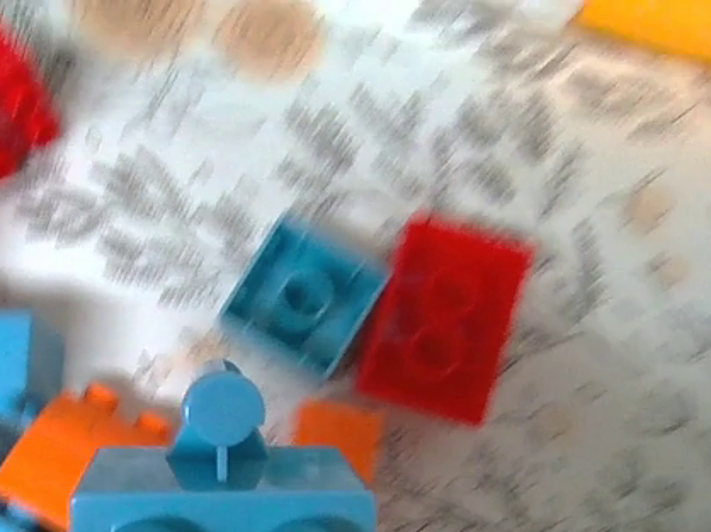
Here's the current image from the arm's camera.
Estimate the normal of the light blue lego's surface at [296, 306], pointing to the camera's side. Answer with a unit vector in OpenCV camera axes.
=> [0.18, -0.26, -0.95]
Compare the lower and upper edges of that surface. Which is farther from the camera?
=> the upper edge
